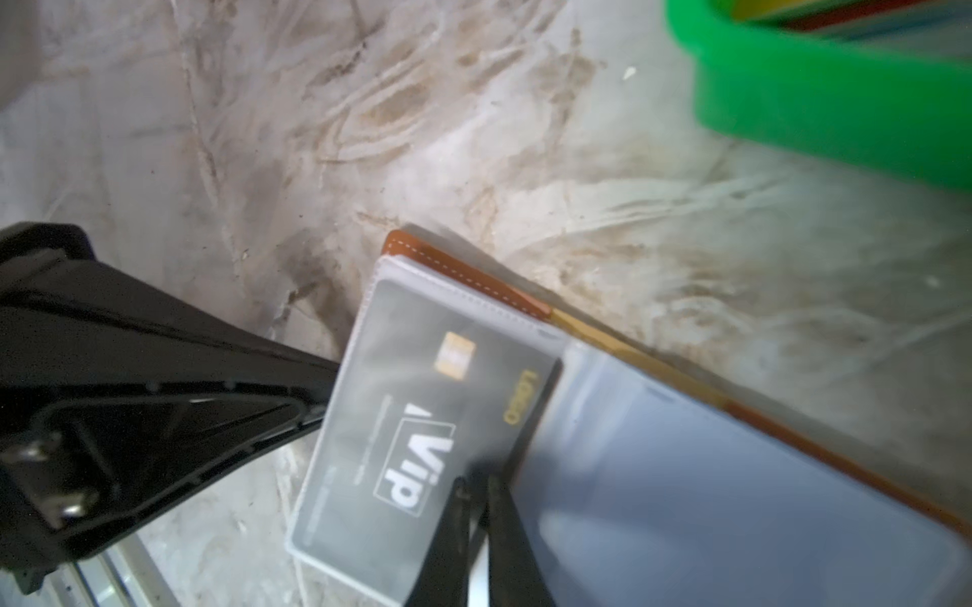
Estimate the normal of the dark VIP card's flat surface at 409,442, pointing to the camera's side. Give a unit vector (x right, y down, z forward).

x=-0.20, y=0.11, z=-0.97

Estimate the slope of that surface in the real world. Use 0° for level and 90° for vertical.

11°.

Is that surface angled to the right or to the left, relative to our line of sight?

To the left.

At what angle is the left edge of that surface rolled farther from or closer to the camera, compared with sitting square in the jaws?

12° farther from the camera.

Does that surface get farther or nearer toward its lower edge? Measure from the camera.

Farther.

